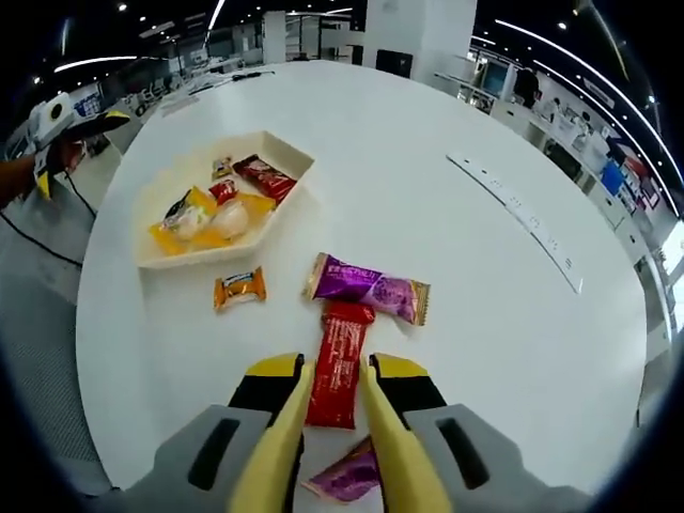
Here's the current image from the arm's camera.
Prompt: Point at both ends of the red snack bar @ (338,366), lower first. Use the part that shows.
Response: (326,429) and (349,301)

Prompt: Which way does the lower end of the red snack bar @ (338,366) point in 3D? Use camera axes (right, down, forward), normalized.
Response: (-0.16, 0.82, -0.56)

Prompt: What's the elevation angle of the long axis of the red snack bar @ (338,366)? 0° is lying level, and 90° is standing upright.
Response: 1°.

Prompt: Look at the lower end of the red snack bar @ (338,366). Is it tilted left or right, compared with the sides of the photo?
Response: Left.

